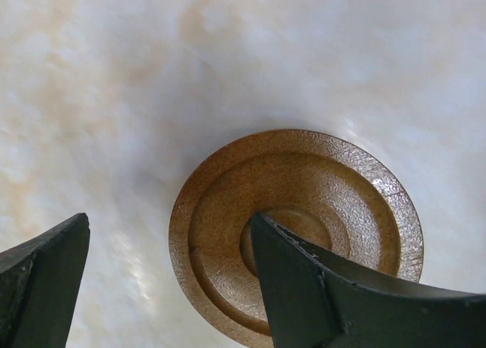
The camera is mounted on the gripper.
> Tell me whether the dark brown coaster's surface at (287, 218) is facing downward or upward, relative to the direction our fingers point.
upward
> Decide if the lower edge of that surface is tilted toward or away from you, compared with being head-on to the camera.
away from me
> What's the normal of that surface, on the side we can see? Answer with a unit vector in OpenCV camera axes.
x=-0.07, y=0.13, z=-0.99
